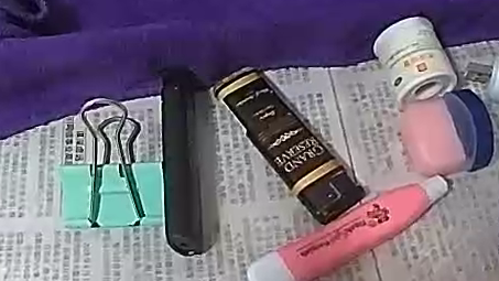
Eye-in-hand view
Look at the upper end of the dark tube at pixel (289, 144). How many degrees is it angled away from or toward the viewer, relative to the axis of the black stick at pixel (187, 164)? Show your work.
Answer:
Ends: upper (232, 72); lower (346, 214)
Axis, lower to upper (right, down, forward): [-0.55, -0.72, 0.41]
Other ends: upper (185, 72); lower (190, 256)
Other axis, lower to upper: [-0.08, -0.86, 0.51]
Result: toward by 8°
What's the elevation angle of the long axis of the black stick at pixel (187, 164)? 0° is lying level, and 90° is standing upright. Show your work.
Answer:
Ends: upper (185, 72); lower (190, 256)
Axis, lower to upper (right, down, forward): [-0.08, -0.86, 0.51]
Up: [0.02, -0.52, -0.85]
Result: 1°
